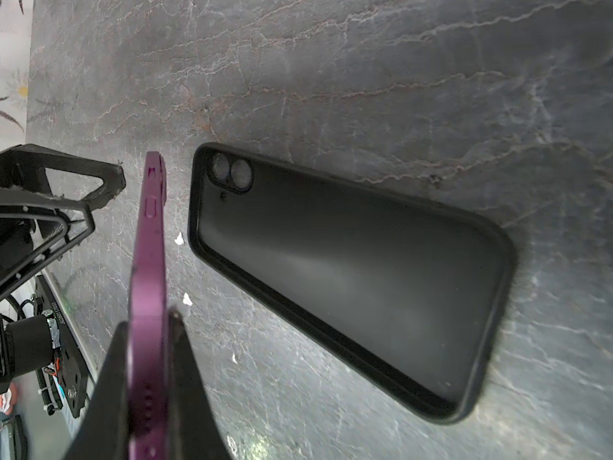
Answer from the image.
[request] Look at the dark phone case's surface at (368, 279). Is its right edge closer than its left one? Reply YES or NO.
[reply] YES
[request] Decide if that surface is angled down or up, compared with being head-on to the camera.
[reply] Down.
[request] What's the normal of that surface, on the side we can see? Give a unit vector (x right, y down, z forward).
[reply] (-0.53, 0.16, -0.84)
